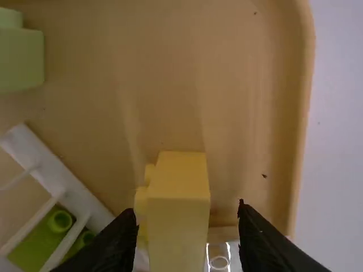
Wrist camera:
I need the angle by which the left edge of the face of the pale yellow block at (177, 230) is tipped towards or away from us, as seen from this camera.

Away from us by 7 deg.

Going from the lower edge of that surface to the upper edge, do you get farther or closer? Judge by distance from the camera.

Closer.

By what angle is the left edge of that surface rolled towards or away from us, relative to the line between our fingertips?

Away from us by 3 deg.

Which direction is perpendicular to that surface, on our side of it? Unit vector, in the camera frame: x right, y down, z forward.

[-0.08, 0.37, -0.93]

